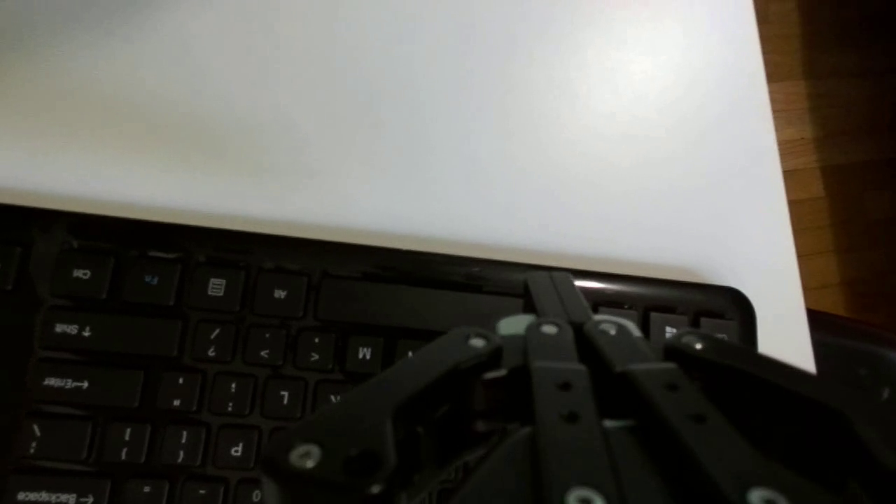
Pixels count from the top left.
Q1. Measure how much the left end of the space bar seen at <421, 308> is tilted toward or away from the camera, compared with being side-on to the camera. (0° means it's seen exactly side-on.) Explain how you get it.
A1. Ends: left <318, 299>; right <522, 317>
Axis, right to left (right, down, forward): (-0.99, -0.10, -0.13)
Result: toward the camera by 6°

